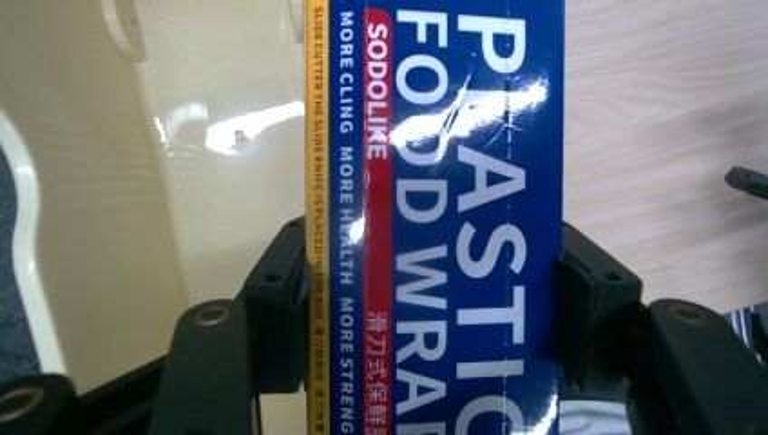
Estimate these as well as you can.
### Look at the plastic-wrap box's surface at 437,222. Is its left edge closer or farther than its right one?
Closer

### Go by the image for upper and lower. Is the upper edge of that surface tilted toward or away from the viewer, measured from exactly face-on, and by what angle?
1 deg toward

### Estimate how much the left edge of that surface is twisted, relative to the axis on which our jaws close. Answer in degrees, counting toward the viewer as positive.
6

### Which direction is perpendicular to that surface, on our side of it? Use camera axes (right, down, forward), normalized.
[0.10, 0.01, -1.00]

